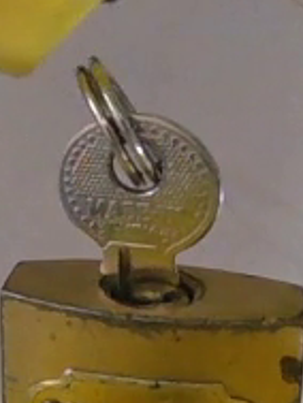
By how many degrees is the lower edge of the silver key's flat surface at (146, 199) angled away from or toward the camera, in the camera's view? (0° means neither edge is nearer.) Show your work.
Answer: Normal (right, down, forward): [-0.15, 0.06, -0.99]
Result: 3 deg away from the camera
